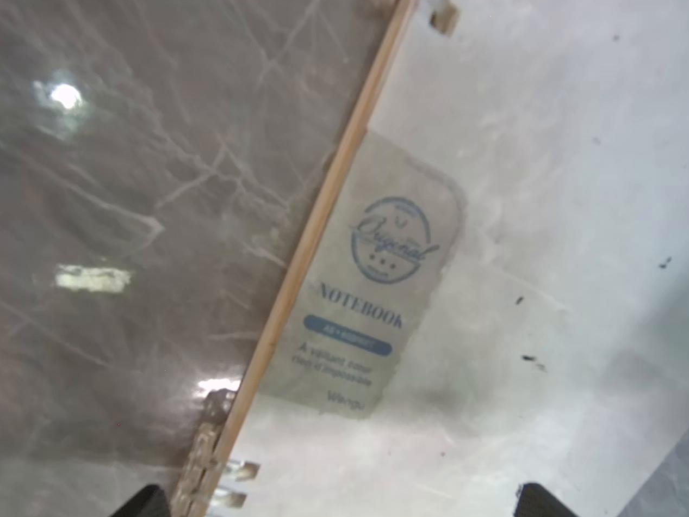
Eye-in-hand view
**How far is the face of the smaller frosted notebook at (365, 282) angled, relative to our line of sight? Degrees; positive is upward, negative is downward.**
-18

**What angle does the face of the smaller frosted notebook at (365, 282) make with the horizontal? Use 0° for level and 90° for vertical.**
1°

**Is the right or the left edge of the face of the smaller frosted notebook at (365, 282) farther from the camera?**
right

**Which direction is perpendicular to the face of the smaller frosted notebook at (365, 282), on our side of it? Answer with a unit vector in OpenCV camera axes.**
[0.18, 0.25, -0.95]

